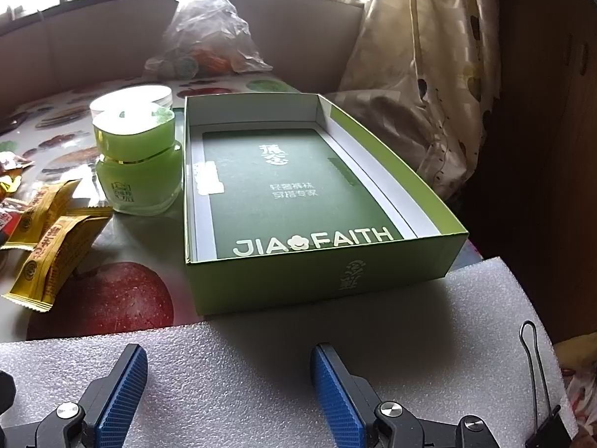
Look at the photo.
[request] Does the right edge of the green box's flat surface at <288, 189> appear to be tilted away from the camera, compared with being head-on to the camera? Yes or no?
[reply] Yes
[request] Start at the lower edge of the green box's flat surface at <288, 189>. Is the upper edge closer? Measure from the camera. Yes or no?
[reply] No
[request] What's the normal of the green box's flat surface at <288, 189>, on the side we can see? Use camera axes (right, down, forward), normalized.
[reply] x=0.12, y=-0.77, z=-0.62
